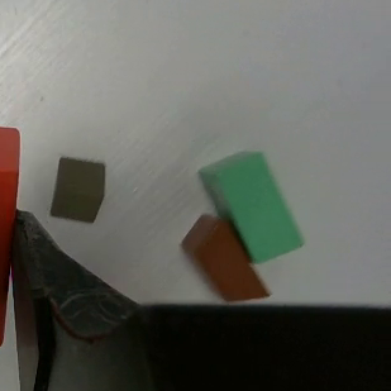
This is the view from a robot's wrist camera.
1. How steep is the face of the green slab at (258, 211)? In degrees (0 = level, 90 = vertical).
1 degree
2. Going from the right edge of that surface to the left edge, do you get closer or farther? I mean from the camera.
Closer
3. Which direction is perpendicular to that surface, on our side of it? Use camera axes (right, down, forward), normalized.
x=0.32, y=0.07, z=-0.95
